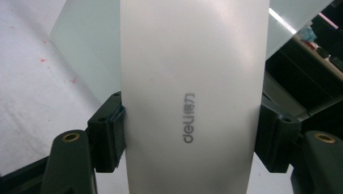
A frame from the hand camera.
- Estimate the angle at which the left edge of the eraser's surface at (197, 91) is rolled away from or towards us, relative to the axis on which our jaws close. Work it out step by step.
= Normal (right, down, forward): [-0.06, 0.19, -0.98]
Line between the fingertips: [1.00, 0.01, 0.01]
Result: Away by 4°.
